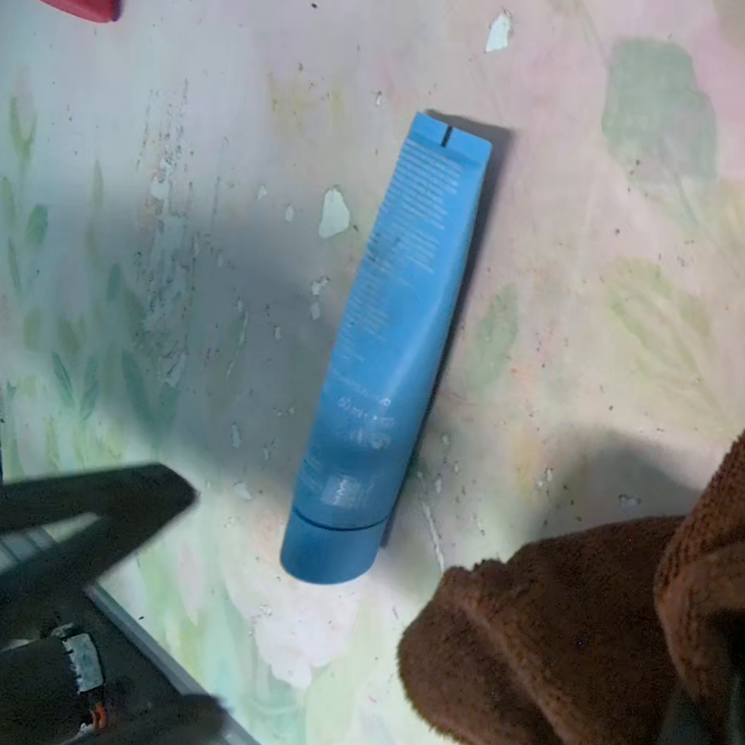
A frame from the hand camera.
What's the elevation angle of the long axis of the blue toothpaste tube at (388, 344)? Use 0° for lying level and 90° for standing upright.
3°

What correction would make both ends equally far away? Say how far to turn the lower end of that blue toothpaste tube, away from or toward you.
turn it 24° toward me

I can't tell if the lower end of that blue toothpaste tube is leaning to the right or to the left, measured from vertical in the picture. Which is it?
left

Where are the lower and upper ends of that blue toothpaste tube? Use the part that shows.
(320, 583) and (452, 124)

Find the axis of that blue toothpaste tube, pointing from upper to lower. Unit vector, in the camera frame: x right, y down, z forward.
x=-0.23, y=0.89, z=0.40

